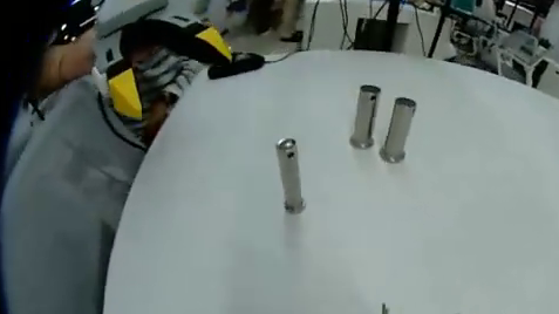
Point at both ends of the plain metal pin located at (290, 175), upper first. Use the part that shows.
(286, 138) and (295, 213)
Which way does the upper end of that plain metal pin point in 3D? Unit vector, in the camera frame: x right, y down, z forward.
[-0.13, -0.76, -0.63]
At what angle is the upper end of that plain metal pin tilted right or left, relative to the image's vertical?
Left by 7°
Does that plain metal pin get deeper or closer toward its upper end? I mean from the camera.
Closer
